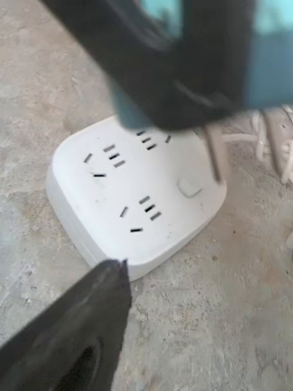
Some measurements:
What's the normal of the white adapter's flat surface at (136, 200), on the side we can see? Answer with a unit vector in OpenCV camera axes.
[0.23, -0.44, -0.87]
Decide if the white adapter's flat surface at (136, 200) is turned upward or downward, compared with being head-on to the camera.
up
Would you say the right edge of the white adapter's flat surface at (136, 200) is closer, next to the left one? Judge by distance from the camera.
no
